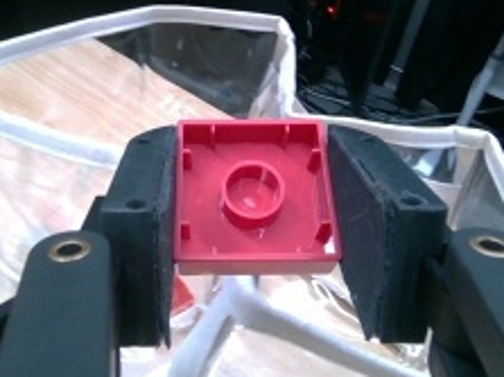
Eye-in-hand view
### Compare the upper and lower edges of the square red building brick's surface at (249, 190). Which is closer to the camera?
the lower edge

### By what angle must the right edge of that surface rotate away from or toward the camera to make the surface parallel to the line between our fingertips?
turn it 1 degree toward the camera

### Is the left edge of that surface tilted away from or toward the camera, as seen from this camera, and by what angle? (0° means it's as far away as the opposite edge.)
6 degrees toward the camera

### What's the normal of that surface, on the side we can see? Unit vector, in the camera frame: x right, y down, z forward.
(0.09, -0.42, -0.90)

